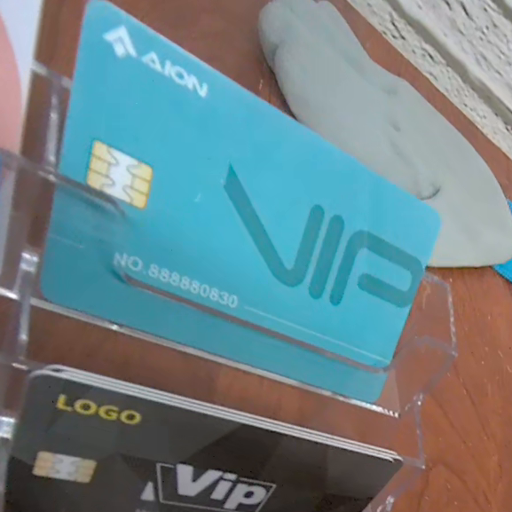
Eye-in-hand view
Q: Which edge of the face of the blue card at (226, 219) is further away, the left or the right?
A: right
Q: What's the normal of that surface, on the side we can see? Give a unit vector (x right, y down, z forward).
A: (0.27, 0.18, -0.95)
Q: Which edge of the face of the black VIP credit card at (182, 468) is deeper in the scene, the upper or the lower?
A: lower
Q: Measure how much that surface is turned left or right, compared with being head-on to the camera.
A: right by 5 deg
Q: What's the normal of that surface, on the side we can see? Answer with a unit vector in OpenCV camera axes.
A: (0.08, 0.60, -0.80)
